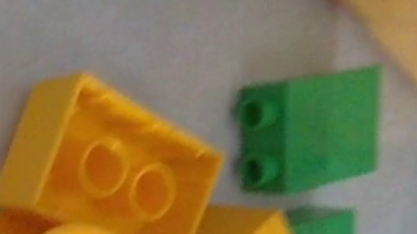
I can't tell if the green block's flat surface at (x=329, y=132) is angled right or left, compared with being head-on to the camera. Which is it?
Right
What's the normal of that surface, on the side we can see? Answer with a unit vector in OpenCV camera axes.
(0.72, -0.02, -0.69)
